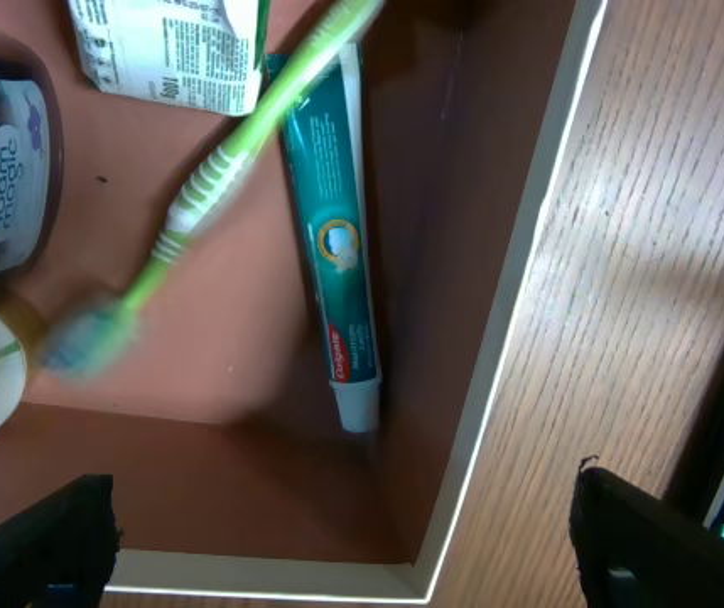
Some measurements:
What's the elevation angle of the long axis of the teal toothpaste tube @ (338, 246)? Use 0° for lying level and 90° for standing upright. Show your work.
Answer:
Ends: lower (360, 432); upper (313, 48)
Axis, upper to lower (right, down, forward): [0.11, 0.98, 0.17]
Up: [0.19, 0.27, -0.94]
Result: 7 degrees
